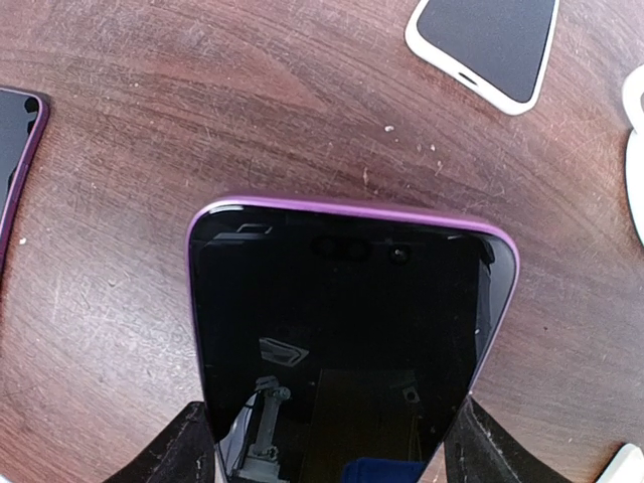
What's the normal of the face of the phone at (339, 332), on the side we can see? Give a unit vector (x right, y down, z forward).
[-0.01, 0.19, -0.98]
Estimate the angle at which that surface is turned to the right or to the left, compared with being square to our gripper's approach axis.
1° right
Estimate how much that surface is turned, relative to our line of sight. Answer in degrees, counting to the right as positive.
3
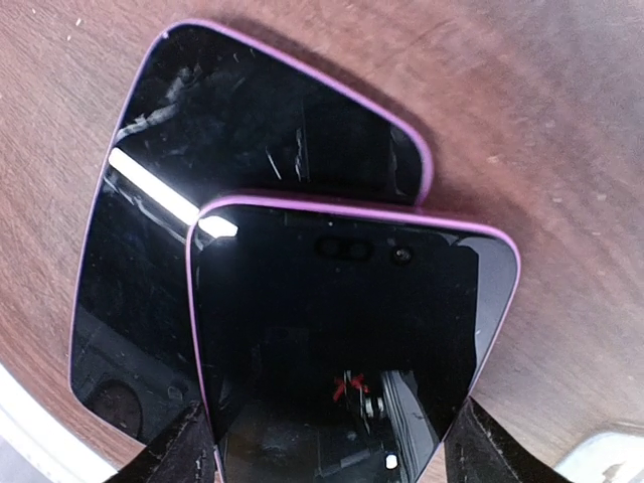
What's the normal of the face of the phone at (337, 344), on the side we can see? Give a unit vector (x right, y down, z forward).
[-0.02, 0.29, -0.96]
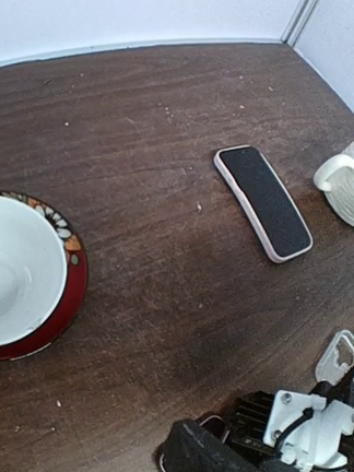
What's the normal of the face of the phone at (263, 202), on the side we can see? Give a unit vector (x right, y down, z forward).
[0.36, -0.46, -0.81]
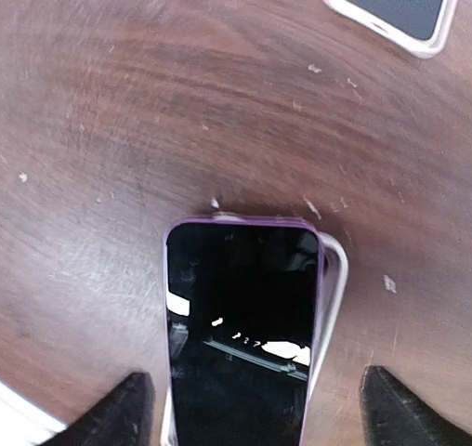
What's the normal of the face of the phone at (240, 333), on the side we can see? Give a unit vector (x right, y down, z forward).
[-0.04, 0.07, -1.00]
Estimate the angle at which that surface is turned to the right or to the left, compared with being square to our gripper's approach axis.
1° right
